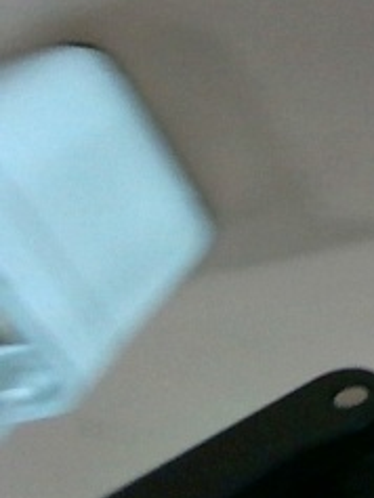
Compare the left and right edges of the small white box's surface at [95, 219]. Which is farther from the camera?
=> right
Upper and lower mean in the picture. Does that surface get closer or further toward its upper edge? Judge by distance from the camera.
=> further
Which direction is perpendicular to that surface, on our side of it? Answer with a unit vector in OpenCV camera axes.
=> (0.73, -0.16, -0.67)
